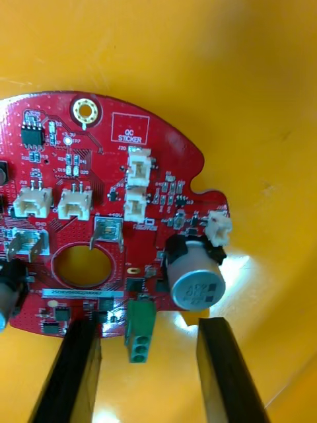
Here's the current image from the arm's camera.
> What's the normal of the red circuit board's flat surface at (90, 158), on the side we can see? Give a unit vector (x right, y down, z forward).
x=0.13, y=0.45, z=-0.89
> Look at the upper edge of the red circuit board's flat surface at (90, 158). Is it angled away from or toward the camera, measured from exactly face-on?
Toward.
